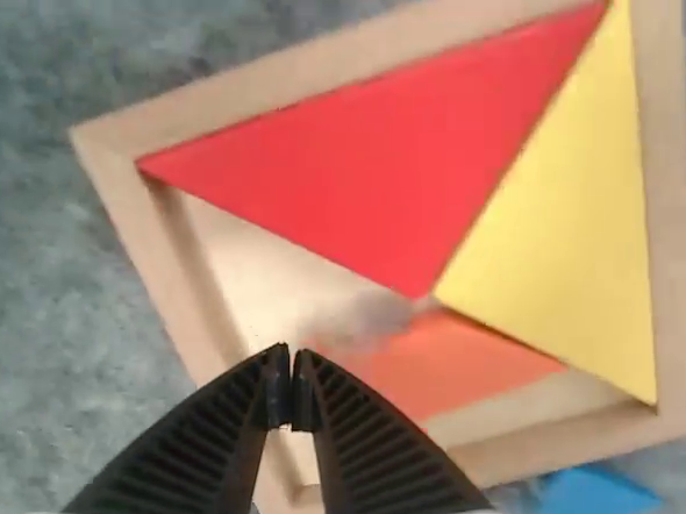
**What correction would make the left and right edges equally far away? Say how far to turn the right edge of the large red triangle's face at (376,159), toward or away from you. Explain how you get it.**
Normal (right, down, forward): x=0.07, y=0.37, z=-0.93
Result: turn it 8 deg toward me

